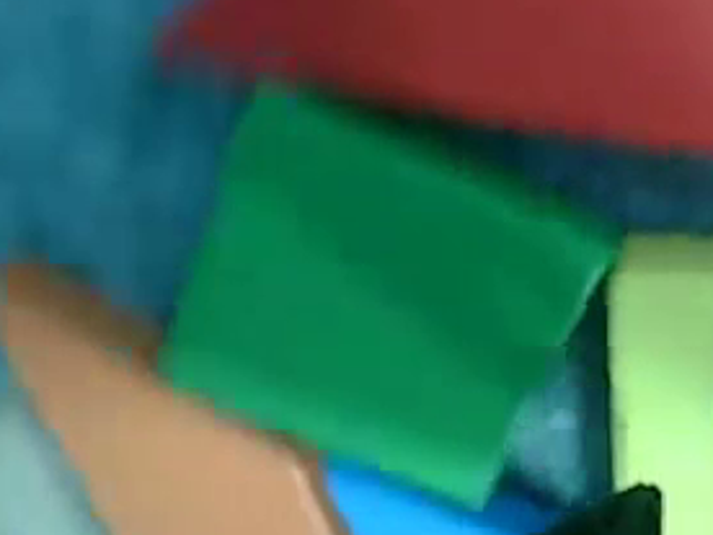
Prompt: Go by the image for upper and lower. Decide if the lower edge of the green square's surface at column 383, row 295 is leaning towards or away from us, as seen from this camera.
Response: away from us

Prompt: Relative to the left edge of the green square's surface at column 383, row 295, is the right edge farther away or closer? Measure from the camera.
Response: closer

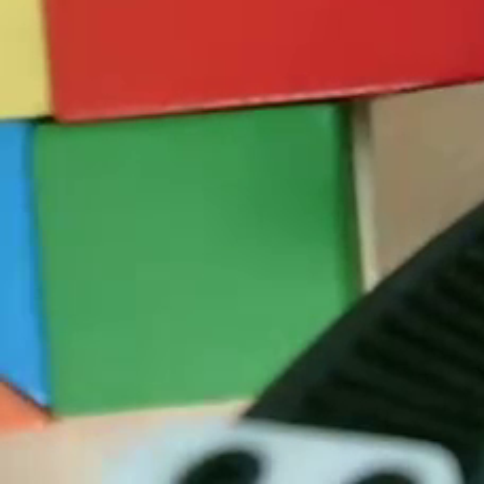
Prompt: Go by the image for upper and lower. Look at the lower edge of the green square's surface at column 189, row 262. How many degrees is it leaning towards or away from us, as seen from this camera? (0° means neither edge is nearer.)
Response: away from us by 16°

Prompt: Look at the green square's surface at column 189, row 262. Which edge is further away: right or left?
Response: the left edge

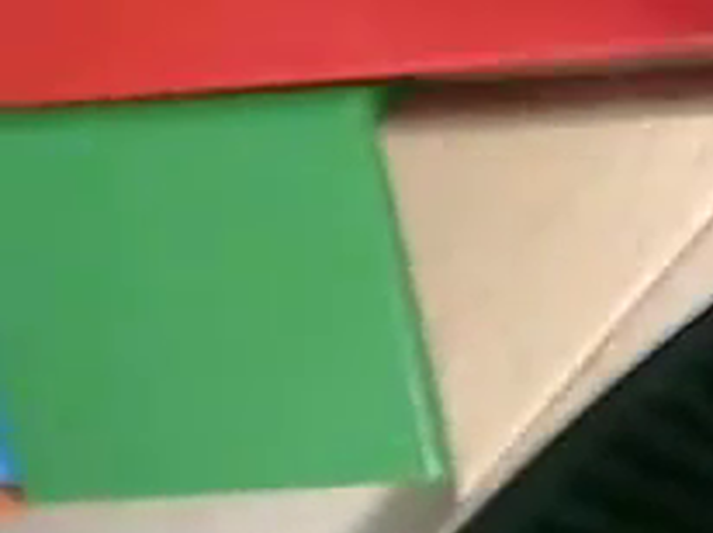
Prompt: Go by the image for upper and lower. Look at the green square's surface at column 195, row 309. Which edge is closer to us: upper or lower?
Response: the upper edge

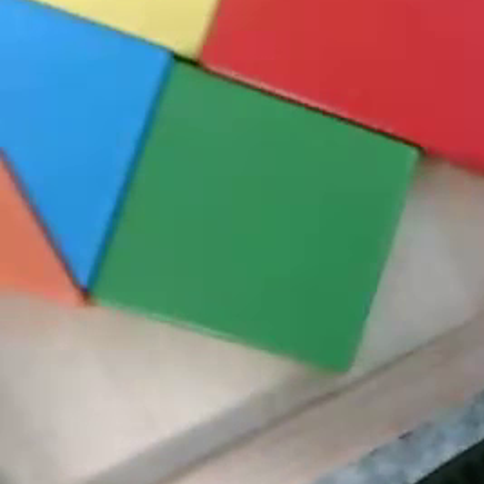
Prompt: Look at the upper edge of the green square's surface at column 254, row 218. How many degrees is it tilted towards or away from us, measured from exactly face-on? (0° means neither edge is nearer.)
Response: away from us by 5°

